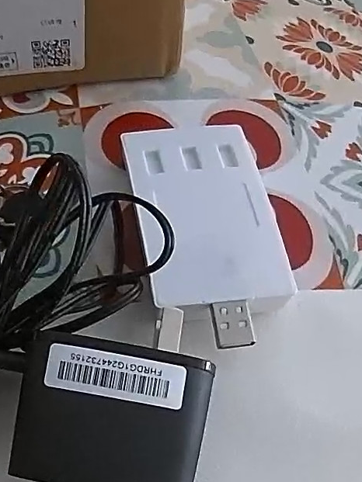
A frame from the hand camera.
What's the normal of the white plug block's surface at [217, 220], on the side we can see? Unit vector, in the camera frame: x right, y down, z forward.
x=0.08, y=-0.51, z=-0.86
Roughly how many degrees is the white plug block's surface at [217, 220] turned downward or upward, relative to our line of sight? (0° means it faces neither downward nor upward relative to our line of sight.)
33 degrees up
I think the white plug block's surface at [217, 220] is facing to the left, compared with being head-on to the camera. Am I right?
no
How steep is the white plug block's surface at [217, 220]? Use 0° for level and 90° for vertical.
1 degree
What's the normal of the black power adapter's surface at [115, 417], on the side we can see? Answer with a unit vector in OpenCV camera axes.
x=0.19, y=-0.34, z=-0.92
